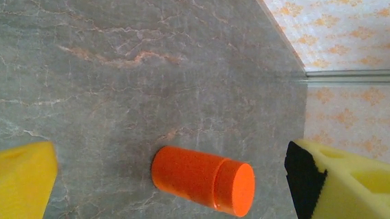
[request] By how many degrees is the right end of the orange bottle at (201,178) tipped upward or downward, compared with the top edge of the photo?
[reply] 18° down
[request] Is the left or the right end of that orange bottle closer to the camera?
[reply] right
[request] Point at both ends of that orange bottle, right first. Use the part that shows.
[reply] (253,196) and (152,162)
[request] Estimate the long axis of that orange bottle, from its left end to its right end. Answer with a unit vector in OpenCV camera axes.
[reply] x=0.81, y=0.10, z=-0.57
